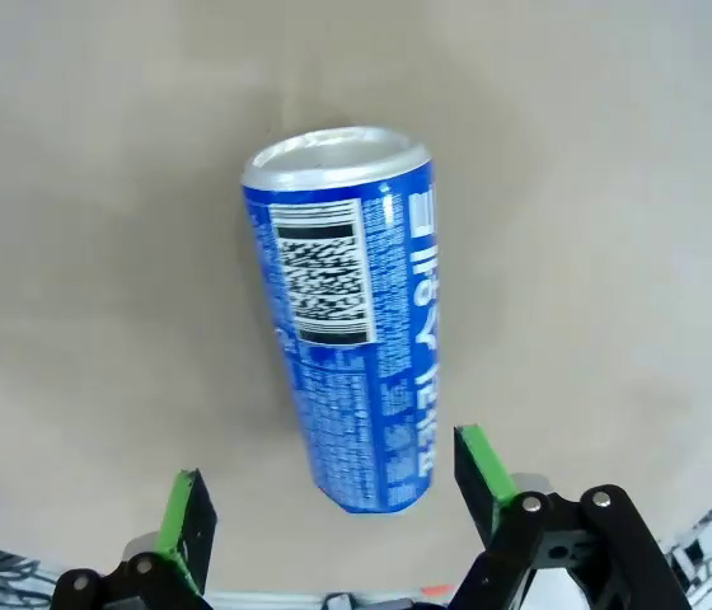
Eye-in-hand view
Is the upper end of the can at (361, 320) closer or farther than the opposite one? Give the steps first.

Ends: upper (339, 128); lower (378, 512)
Axis, lower to upper (right, down, forward): (-0.10, -0.86, -0.49)
Result: closer

